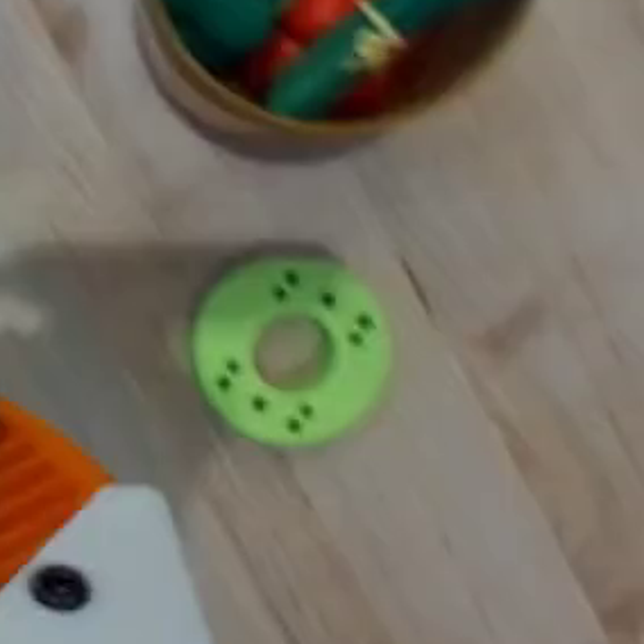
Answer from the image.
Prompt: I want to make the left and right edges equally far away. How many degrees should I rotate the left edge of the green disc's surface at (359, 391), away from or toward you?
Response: Turn it 19° away from me

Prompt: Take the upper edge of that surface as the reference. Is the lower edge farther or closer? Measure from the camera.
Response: Farther

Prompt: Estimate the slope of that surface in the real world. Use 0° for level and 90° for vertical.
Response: 1°

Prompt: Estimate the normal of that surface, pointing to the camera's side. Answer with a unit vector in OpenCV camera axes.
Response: (0.29, 0.08, -0.95)

